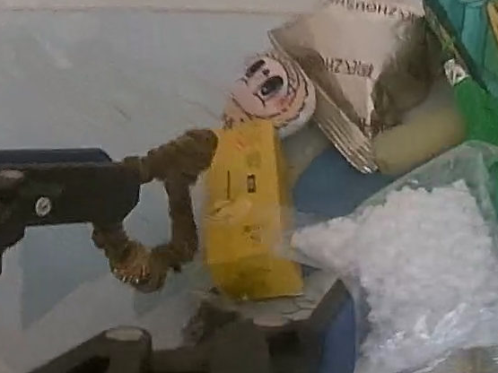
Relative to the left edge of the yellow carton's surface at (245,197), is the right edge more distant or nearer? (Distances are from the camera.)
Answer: Nearer
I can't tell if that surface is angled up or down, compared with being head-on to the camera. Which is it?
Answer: Up
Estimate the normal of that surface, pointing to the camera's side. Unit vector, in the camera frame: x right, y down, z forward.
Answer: (-0.33, -0.62, -0.71)
